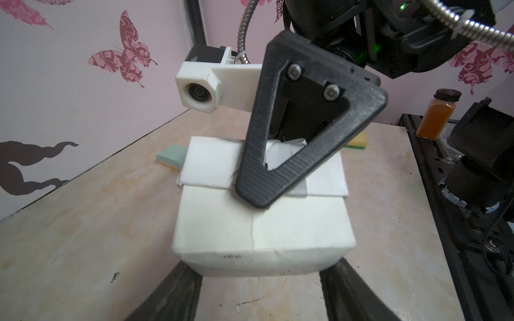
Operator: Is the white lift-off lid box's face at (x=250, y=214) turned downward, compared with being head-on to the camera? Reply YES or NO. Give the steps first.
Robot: Normal (right, down, forward): x=0.03, y=-0.48, z=-0.88
Result: NO
